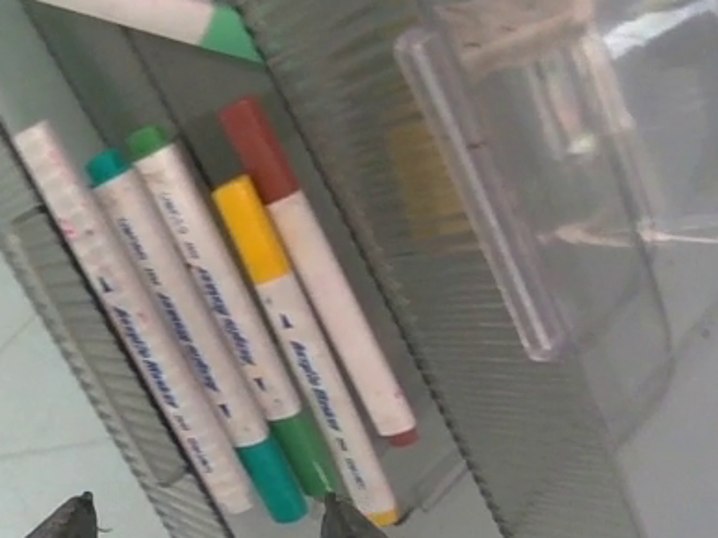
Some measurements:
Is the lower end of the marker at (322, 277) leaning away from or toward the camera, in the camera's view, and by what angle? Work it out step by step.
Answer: Ends: lower (406, 446); upper (235, 101)
Axis, upper to lower (right, down, forward): (0.42, 0.87, 0.26)
Result: away from the camera by 15°
